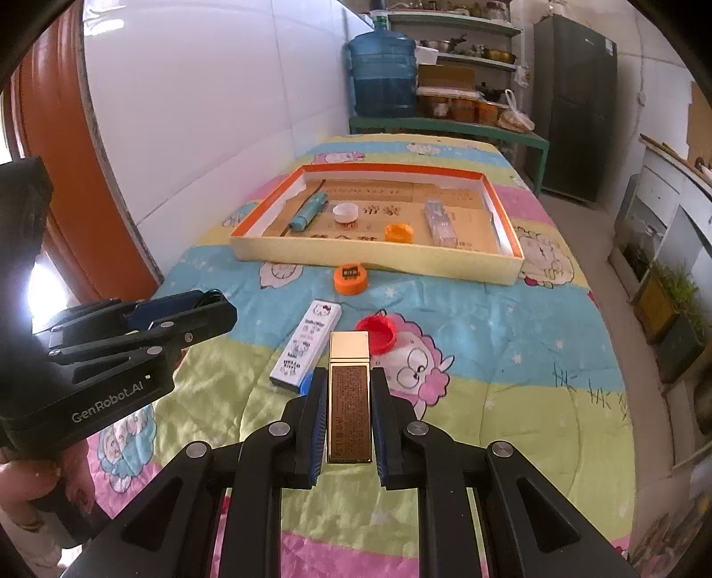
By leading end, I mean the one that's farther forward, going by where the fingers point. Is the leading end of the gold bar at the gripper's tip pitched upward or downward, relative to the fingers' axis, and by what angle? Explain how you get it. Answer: Ends: upper (351, 331); lower (348, 463)
Axis, lower to upper (right, down, forward): [0.00, -0.74, 0.67]
Fingers: [-0.02, -0.20, 0.98]
Result: 36° up
